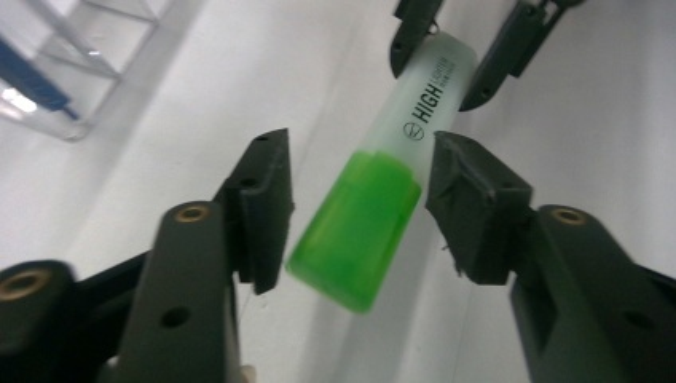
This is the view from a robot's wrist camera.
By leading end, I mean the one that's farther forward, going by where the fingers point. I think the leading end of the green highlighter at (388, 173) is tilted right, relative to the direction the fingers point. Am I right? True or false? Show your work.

Ends: upper (453, 37); lower (328, 297)
Axis, lower to upper (right, down, forward): x=0.42, y=-0.75, z=0.50
Fingers: x=0.00, y=-0.30, z=0.95
Result: True

